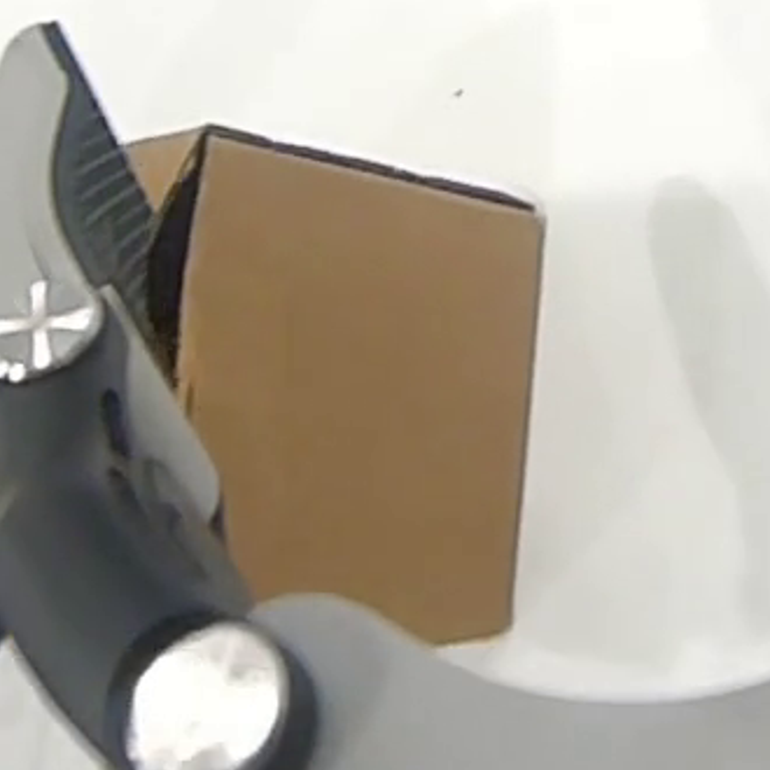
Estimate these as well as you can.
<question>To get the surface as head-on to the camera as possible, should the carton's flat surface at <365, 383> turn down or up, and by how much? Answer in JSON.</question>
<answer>{"turn": "up", "degrees": 4}</answer>
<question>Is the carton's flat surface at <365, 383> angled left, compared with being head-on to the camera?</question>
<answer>No.</answer>
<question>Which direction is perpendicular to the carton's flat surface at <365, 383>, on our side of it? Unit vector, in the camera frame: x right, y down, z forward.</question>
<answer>x=0.60, y=0.06, z=-0.80</answer>
